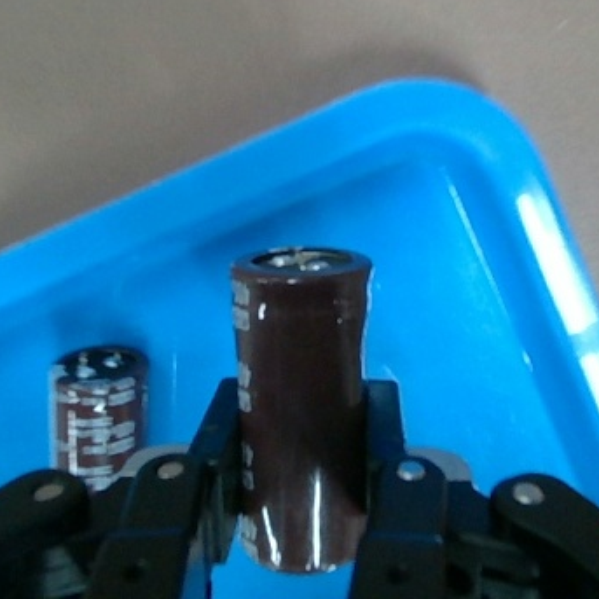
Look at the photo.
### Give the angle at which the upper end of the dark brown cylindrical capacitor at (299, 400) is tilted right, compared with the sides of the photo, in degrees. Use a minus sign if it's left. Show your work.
Ends: upper (297, 248); lower (301, 573)
Result: -1

